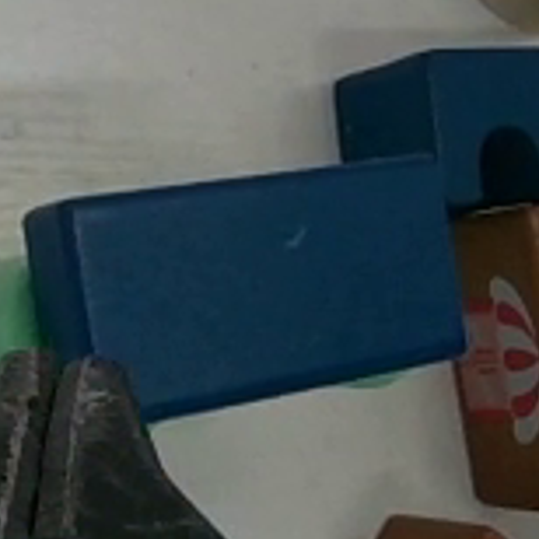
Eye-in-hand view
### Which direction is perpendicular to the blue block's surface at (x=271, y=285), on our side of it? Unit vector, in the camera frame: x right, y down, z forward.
[0.53, -0.08, -0.84]

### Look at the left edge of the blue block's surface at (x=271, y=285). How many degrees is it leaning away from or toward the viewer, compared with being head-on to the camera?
toward by 32 deg

